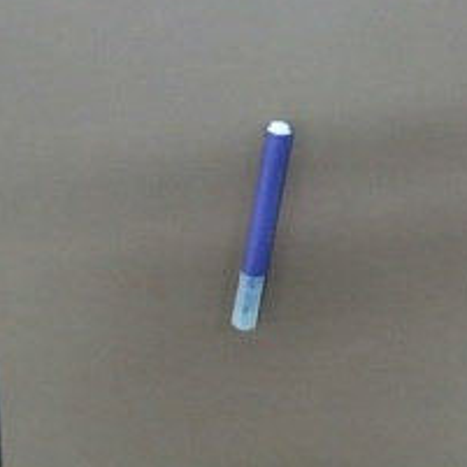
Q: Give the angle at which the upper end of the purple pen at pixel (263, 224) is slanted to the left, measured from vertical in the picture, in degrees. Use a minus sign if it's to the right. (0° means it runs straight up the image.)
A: -11
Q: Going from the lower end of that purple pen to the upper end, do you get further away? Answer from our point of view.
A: No
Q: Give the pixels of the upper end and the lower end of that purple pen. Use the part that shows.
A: (282, 121) and (243, 331)
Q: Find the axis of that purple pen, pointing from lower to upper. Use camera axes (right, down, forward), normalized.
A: x=0.16, y=-0.93, z=-0.32
